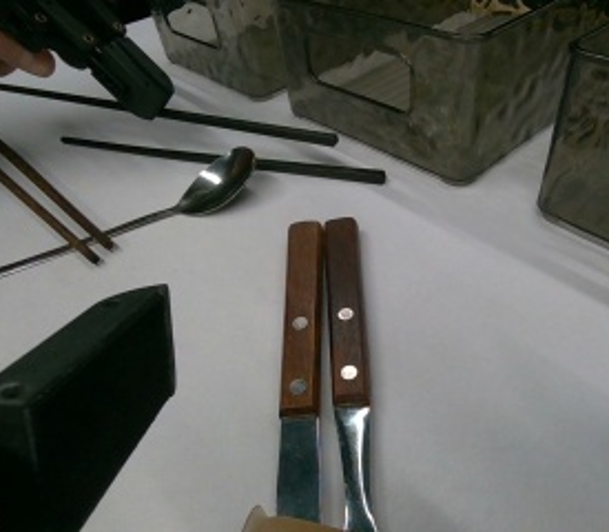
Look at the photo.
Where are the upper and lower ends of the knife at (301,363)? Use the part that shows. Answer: (307,222) and (294,522)
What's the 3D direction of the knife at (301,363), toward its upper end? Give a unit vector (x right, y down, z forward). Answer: x=0.04, y=-0.75, z=0.67
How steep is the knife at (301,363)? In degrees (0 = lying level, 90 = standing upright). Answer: 4°
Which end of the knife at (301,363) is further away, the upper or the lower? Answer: The upper end
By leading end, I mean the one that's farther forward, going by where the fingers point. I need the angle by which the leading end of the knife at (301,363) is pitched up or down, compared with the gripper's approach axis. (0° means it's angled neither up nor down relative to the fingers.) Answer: Up by 30°
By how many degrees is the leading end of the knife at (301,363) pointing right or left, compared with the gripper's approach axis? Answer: Left by 2°
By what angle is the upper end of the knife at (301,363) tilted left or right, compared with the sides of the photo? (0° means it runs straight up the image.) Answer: Right by 3°
